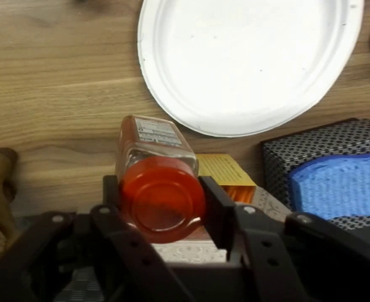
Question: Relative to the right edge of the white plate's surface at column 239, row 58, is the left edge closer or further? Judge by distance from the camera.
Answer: Closer

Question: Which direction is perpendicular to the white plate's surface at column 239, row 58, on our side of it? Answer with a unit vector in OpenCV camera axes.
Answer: x=0.23, y=0.36, z=-0.91

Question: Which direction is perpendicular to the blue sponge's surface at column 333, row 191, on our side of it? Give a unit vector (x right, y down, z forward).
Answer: x=0.24, y=0.36, z=-0.90

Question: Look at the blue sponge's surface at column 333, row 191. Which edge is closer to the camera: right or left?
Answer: The left edge

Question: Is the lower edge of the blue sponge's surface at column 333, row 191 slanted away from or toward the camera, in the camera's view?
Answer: Away from the camera

